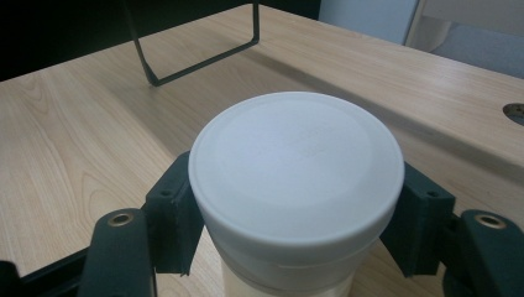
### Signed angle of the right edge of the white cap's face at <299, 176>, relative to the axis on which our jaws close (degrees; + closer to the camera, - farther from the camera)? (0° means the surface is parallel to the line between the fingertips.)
3

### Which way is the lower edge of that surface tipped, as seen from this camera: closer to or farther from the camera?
Closer.

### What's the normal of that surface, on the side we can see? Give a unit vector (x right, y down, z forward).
(-0.05, -0.70, -0.72)

